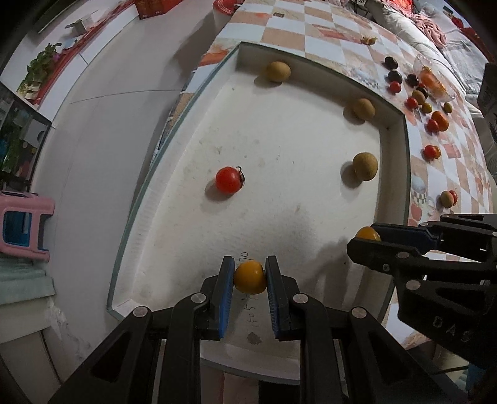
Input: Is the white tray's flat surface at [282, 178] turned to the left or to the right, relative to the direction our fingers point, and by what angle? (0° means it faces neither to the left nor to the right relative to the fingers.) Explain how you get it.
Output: Normal (right, down, forward): x=0.04, y=-0.21, z=-0.98
Fingers: x=0.00, y=-0.21, z=0.98
Result: right by 2 deg
